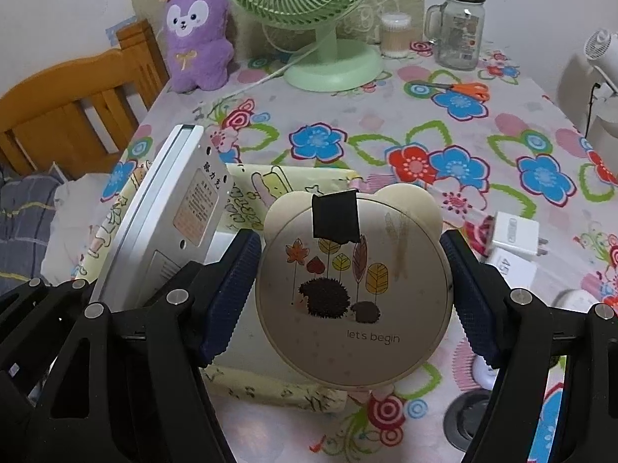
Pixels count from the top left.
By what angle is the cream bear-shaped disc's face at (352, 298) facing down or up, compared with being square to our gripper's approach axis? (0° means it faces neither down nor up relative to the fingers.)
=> up by 36°
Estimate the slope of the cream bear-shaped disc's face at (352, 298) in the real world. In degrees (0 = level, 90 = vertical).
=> 28°
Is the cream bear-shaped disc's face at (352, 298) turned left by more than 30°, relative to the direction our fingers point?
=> no
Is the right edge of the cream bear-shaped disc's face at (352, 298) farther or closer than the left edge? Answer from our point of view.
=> closer
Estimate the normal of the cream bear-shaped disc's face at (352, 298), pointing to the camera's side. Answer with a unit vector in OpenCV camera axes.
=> (-0.37, -0.12, -0.92)
